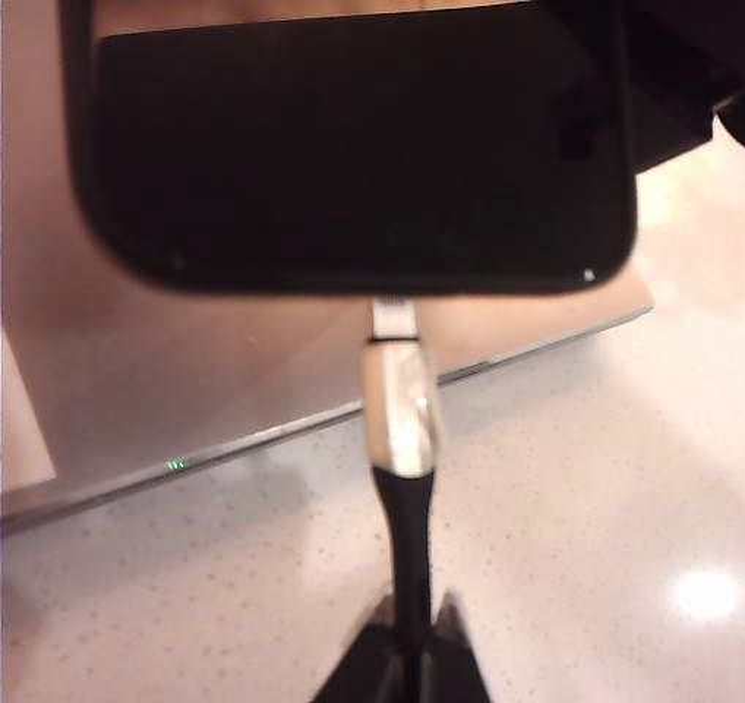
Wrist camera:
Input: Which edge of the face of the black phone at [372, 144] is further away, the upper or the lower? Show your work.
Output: Normal (right, down, forward): [0.33, -0.14, -0.93]
Result: upper
